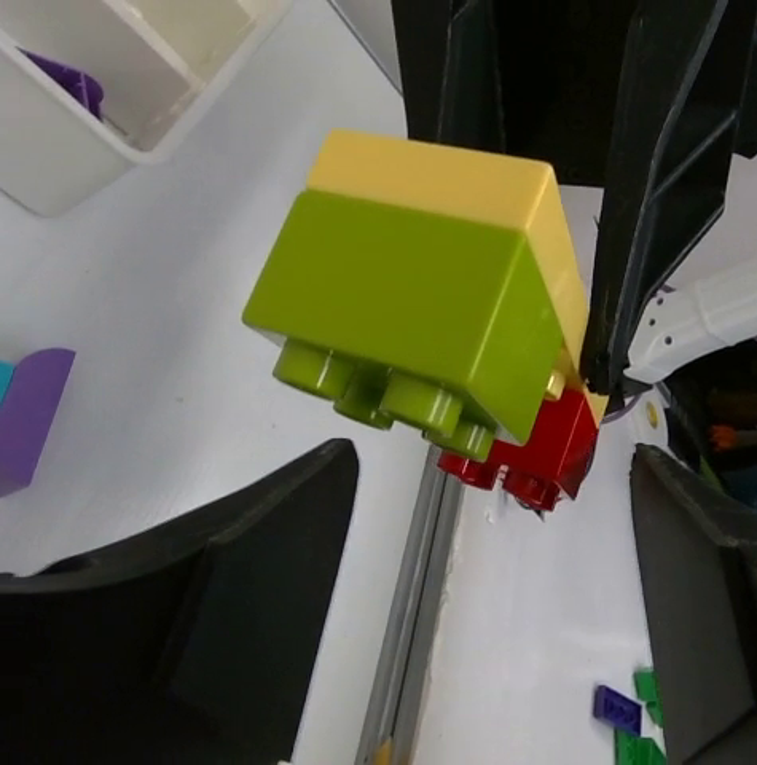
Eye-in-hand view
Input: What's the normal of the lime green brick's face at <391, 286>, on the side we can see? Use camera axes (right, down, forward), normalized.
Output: x=-0.41, y=-0.24, z=-0.88
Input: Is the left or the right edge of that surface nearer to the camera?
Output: The right edge.
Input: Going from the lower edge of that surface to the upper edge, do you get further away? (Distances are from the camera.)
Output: Yep.
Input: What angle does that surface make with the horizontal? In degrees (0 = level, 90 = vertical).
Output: 69 deg.
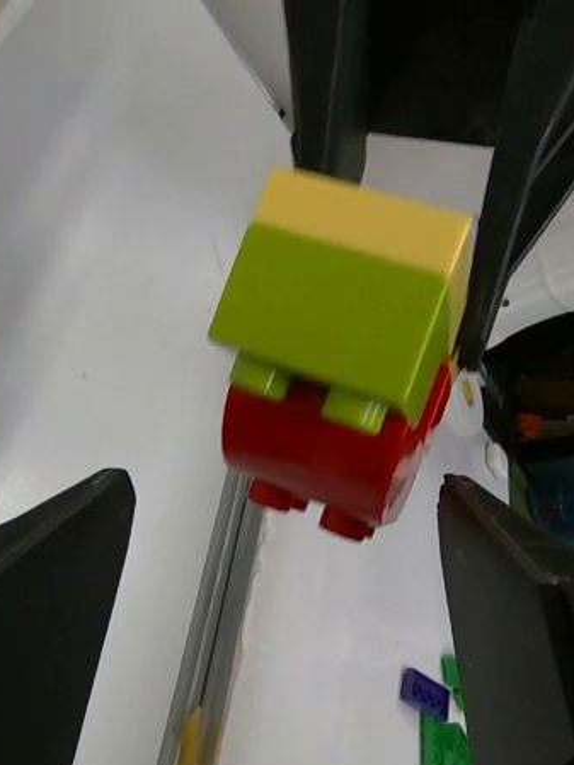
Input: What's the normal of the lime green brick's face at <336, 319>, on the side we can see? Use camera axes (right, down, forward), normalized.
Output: x=-0.25, y=-0.11, z=-0.96
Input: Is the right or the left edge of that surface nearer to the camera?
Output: The right edge.
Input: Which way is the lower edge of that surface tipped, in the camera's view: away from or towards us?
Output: Towards us.
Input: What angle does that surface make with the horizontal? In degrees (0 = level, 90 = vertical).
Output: 71 deg.
